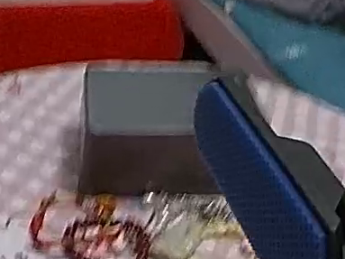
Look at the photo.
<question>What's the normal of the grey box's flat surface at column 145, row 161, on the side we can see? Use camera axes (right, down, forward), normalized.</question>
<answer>(0.16, 0.57, -0.81)</answer>
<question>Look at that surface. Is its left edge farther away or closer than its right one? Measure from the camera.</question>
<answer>Closer.</answer>
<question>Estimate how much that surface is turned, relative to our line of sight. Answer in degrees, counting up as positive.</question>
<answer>-38</answer>
